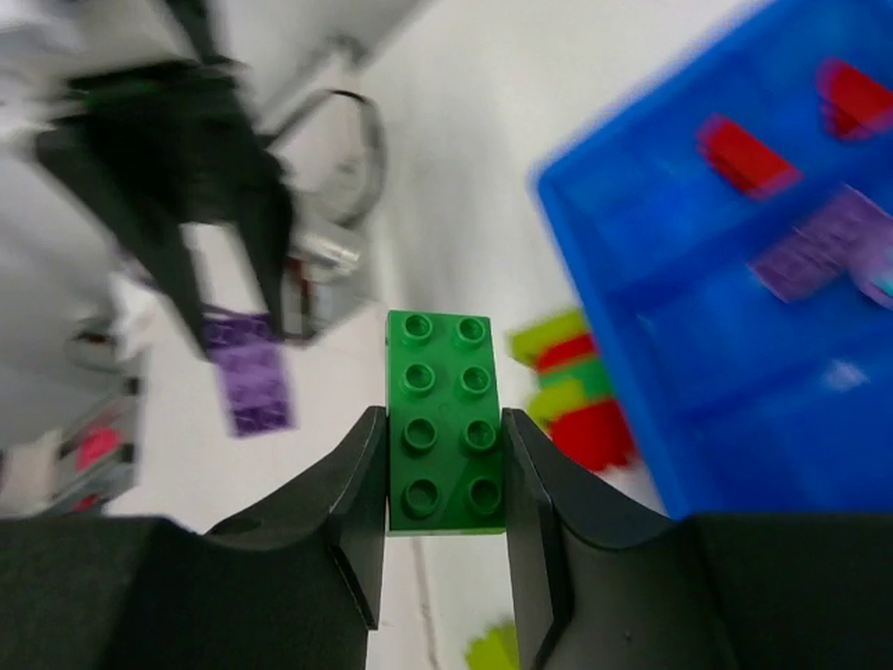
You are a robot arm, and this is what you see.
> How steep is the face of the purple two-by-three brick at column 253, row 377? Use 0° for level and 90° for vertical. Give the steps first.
Normal (right, down, forward): (0.12, 0.07, -0.99)
Up: (-0.63, -0.27, -0.73)
Result: 51°.
